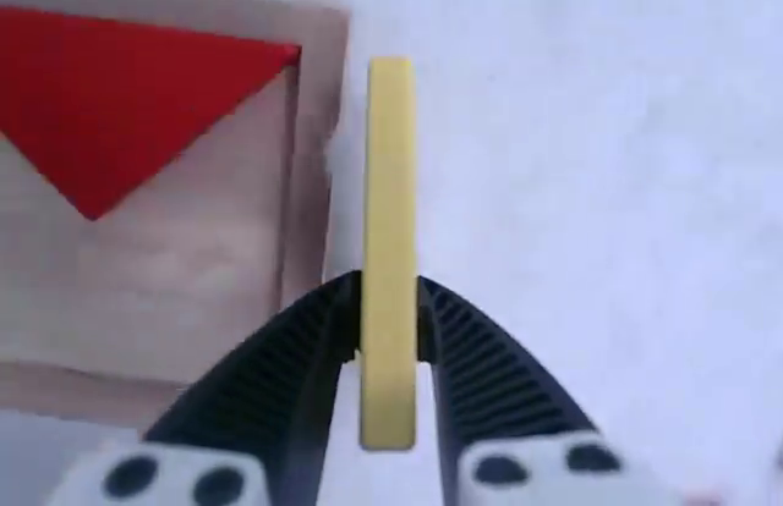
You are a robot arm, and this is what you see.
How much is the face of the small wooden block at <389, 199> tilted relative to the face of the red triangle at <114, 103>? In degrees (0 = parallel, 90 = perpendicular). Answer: 29 degrees
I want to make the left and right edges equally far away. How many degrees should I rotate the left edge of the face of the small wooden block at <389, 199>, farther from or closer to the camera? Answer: turn it farther from the camera by 1 degree
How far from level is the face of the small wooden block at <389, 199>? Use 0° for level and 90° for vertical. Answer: 27 degrees
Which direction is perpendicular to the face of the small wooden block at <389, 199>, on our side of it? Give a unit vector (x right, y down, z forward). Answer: [0.03, -0.07, -1.00]
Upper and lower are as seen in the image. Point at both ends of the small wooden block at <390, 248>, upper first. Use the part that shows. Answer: <391, 57> and <389, 449>
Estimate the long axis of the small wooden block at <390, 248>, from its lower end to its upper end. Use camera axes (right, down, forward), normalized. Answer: [0.00, -1.00, 0.09]
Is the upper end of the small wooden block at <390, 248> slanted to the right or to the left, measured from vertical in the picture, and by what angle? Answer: 0 degrees
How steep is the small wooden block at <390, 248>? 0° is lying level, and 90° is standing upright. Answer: 28 degrees
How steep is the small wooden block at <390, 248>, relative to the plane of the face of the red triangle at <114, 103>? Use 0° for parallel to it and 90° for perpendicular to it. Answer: 30 degrees
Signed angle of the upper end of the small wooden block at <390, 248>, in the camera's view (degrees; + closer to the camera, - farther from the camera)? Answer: -6
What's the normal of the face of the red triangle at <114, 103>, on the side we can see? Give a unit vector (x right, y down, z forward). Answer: [-0.03, 0.41, -0.91]
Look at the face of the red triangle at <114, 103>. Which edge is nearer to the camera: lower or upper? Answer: the upper edge
